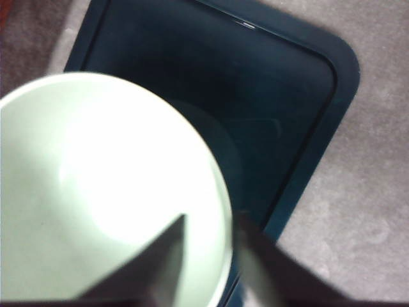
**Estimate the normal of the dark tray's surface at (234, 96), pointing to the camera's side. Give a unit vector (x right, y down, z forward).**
(-0.16, 0.08, -0.98)

